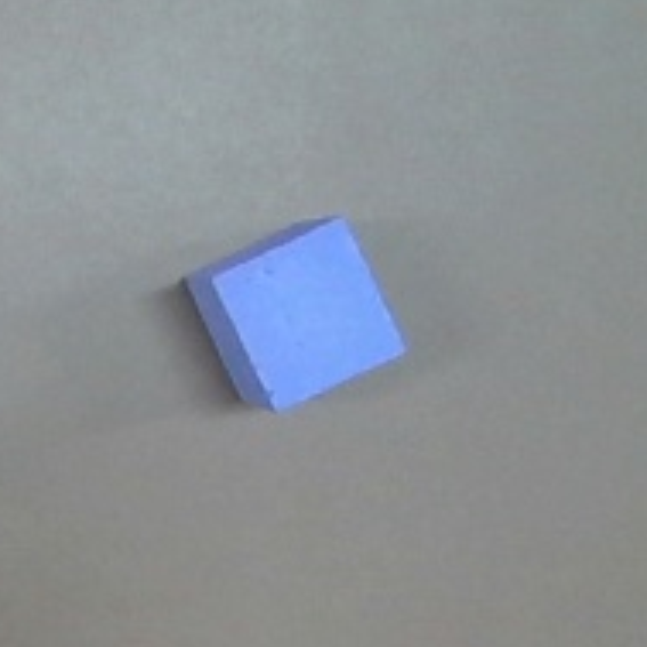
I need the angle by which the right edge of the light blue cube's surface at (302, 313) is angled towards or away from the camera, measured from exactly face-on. away from the camera by 17°
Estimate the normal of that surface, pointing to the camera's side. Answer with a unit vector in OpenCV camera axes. (0.30, 0.00, -0.95)
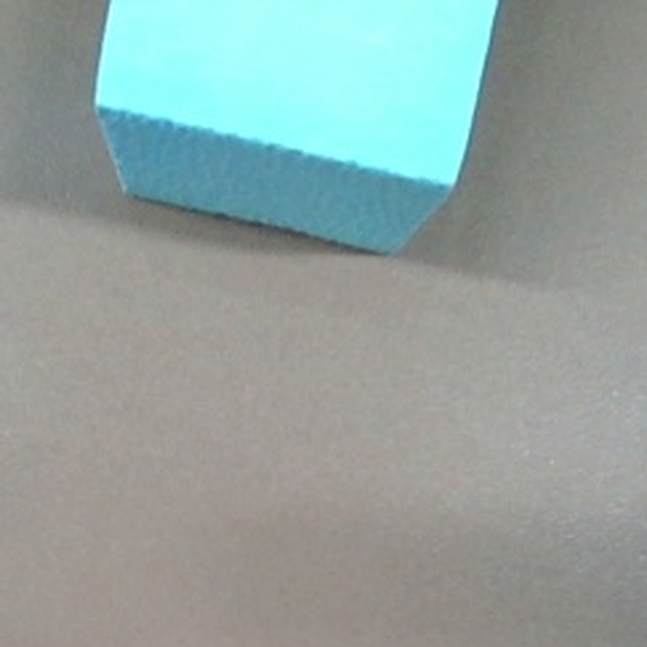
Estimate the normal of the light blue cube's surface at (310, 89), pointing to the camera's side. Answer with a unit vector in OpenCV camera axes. (0.09, -0.07, -0.99)
